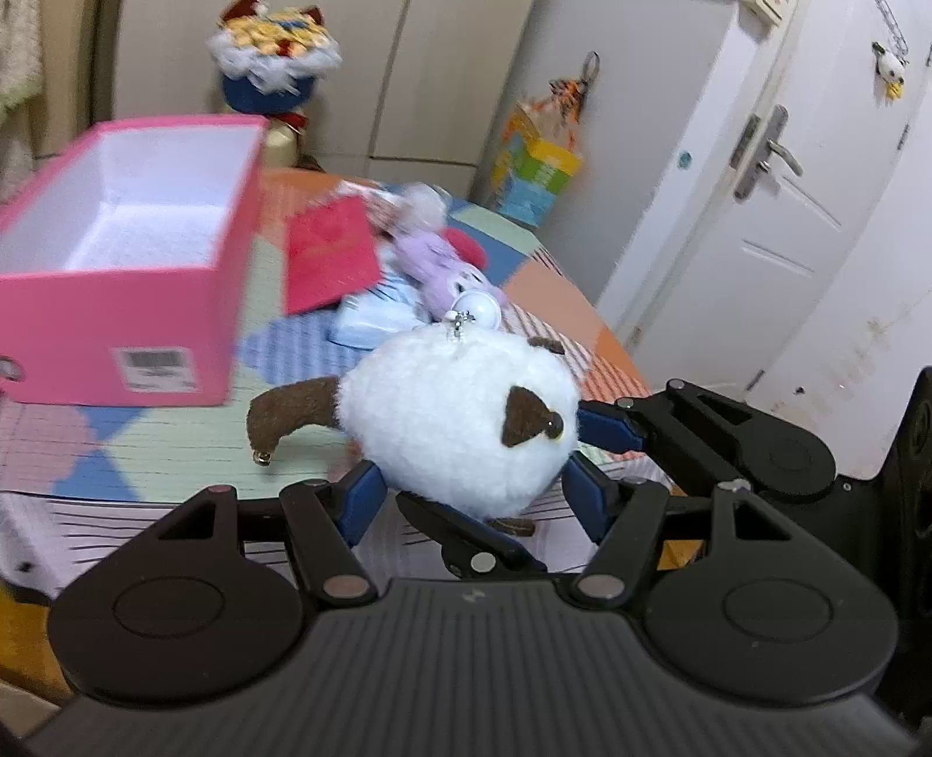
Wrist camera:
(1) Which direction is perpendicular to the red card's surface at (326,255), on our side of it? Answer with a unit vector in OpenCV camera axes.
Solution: (-0.14, -0.59, -0.80)
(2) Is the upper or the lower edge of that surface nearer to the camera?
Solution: the lower edge
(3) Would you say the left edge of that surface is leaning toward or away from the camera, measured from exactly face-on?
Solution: away from the camera
